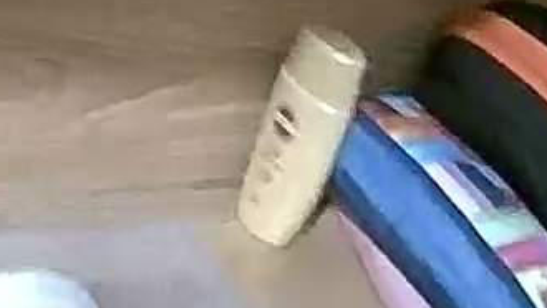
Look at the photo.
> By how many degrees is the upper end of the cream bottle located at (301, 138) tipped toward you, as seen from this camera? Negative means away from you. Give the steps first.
Ends: upper (334, 30); lower (264, 244)
Axis, lower to upper (right, down, forward): [0.29, -0.85, -0.45]
Result: 26
